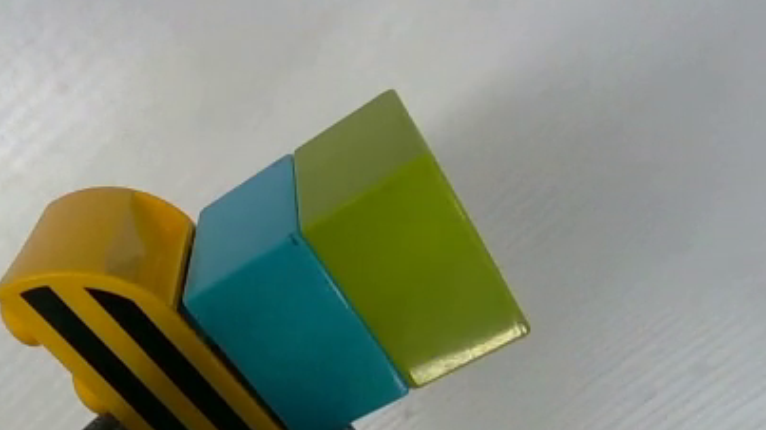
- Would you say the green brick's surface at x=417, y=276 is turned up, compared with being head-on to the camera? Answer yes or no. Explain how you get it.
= Normal (right, down, forward): x=0.14, y=0.36, z=-0.92
Result: no
